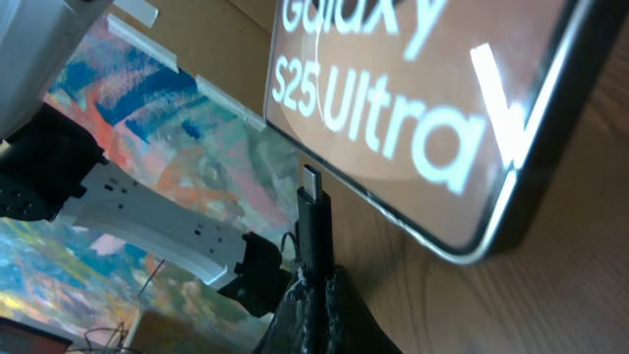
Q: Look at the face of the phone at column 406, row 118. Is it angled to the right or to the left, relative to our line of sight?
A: to the left
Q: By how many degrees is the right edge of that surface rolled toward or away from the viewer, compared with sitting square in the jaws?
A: 61° toward the viewer
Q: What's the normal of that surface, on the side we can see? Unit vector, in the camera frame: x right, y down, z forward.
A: (-0.87, -0.01, -0.49)
